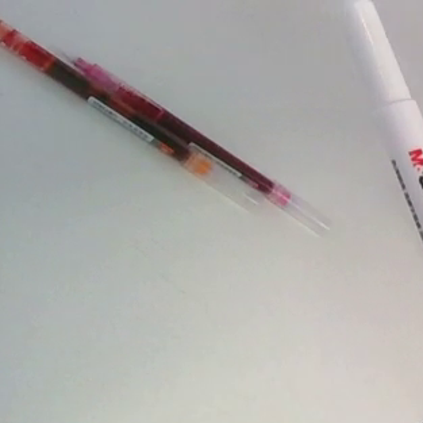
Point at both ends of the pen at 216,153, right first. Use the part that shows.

328,227 and 74,59

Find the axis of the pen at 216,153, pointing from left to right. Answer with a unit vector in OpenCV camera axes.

x=0.83, y=0.53, z=0.20

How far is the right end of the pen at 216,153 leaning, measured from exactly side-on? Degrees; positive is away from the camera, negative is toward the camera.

10

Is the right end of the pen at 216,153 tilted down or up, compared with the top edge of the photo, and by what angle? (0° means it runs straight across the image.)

34 degrees down

